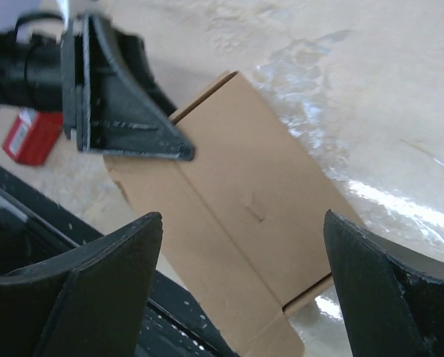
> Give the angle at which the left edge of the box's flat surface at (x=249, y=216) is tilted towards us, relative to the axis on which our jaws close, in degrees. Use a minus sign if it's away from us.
-8
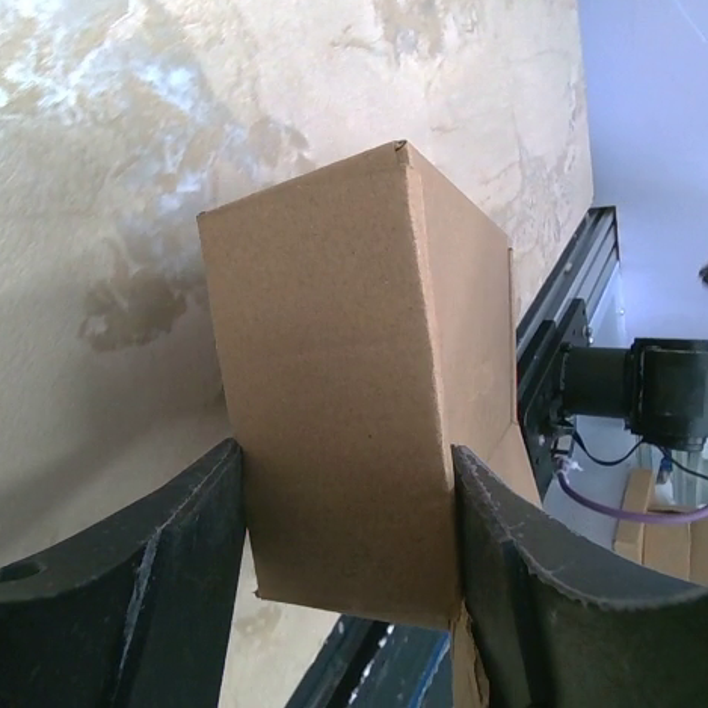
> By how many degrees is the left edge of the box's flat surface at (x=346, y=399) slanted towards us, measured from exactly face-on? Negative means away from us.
-24
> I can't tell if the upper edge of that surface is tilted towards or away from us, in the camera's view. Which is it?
Towards.
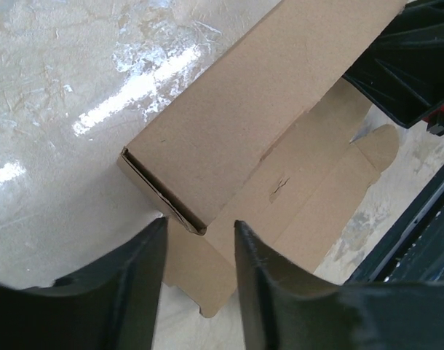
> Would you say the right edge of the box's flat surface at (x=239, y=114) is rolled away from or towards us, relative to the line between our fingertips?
Away.
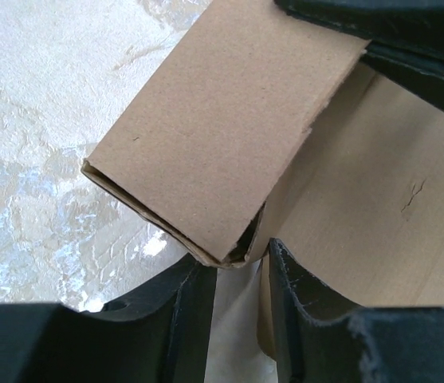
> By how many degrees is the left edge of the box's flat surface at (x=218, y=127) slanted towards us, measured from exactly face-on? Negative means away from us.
-16
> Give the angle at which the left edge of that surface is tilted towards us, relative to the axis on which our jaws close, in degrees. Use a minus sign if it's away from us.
-8
